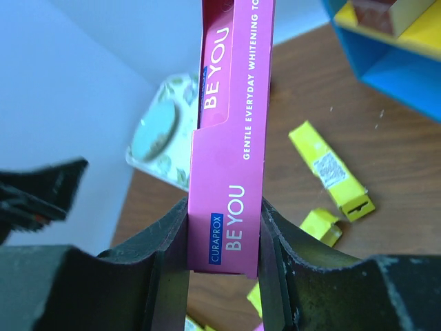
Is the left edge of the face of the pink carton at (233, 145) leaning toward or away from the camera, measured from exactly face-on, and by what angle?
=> 2° away
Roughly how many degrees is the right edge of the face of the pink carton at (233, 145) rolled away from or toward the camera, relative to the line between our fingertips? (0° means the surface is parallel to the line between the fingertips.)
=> 4° toward
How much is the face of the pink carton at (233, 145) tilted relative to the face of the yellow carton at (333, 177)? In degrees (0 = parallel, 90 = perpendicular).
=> 44°
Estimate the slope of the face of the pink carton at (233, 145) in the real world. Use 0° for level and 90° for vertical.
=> 42°
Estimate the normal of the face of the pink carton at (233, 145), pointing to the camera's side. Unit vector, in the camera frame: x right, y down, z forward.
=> [-0.09, -0.02, -1.00]
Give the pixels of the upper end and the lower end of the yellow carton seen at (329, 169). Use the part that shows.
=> (296, 127) and (364, 215)
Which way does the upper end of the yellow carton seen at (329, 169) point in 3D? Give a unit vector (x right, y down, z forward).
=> [-0.28, -0.69, 0.67]
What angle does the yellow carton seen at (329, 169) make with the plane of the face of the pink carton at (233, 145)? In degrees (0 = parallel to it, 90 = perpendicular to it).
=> 39°
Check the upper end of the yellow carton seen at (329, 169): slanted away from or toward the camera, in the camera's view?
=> away
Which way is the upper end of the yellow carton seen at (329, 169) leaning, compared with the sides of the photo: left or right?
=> left
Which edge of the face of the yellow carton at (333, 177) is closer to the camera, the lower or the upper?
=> lower
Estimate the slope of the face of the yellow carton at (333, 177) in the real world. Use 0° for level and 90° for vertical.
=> 3°
